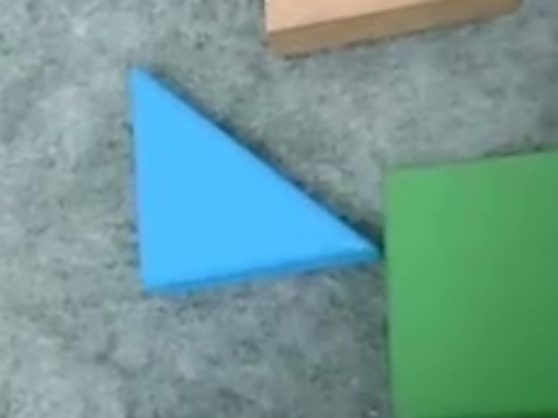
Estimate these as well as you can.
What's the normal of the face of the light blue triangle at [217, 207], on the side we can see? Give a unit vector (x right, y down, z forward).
x=-0.15, y=-0.35, z=-0.92
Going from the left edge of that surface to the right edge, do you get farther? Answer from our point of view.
No.
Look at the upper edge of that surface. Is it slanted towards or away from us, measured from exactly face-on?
Away.
